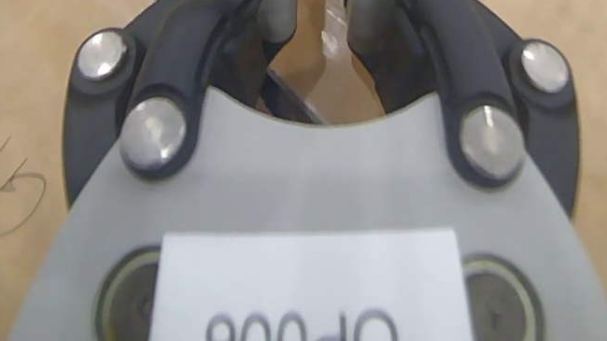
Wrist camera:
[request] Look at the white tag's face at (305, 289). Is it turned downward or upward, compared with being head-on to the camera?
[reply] up
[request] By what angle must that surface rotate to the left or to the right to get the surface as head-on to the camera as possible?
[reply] turn it 1° right
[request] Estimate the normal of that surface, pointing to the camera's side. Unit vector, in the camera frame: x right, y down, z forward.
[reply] (-0.03, -0.36, -0.93)
